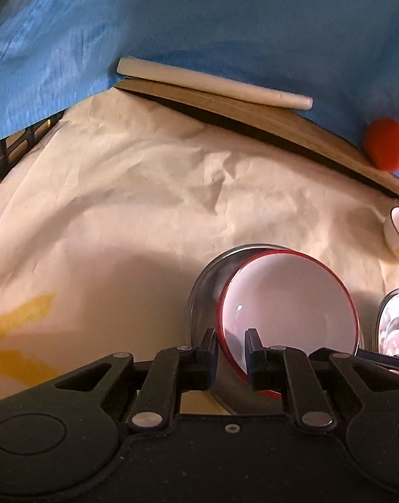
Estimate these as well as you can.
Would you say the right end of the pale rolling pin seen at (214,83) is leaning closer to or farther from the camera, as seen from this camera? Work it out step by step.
Ends: right (309,111); left (117,69)
Axis, left to right (right, down, forward): [0.97, 0.07, 0.24]
Result: farther
